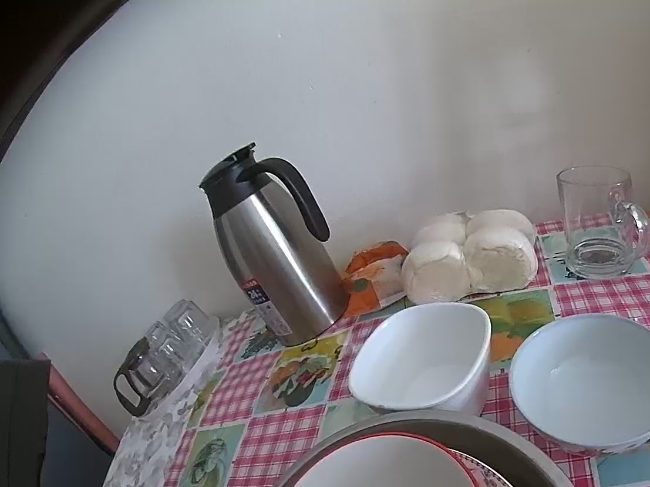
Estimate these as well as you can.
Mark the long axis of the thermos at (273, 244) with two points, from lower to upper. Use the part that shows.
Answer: (317, 337) and (235, 150)
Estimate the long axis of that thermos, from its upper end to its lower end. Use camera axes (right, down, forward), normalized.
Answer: (0.39, 0.90, 0.16)
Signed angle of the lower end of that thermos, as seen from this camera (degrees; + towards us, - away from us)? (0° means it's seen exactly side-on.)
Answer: -6
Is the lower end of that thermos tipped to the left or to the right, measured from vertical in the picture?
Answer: right
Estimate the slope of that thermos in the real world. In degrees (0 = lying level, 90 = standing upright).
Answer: 81°
